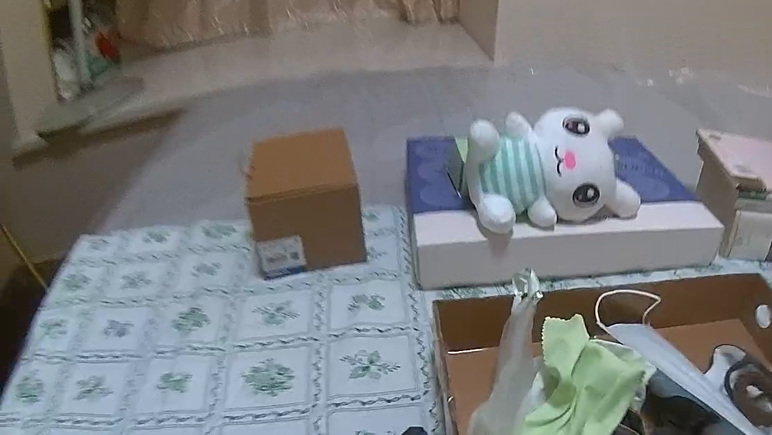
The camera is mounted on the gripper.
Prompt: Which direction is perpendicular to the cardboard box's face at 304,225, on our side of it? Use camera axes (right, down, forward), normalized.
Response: (0.18, 0.47, -0.86)

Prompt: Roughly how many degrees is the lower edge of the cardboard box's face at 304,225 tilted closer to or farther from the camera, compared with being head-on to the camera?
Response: Farther by 29 degrees.

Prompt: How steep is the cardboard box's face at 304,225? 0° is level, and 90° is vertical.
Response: 88 degrees.

